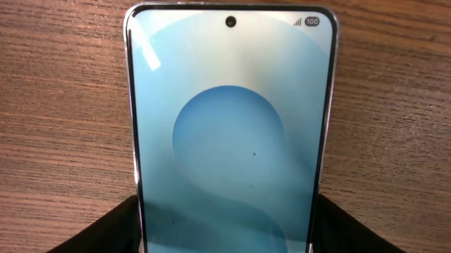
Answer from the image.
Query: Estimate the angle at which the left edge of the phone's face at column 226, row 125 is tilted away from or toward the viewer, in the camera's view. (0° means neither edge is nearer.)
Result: 1° toward the viewer
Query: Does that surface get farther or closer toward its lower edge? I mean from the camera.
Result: farther
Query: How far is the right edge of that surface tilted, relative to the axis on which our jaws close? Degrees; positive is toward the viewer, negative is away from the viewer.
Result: -1
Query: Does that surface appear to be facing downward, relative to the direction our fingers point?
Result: no
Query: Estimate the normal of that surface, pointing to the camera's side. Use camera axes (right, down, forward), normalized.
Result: [0.02, 0.24, -0.97]
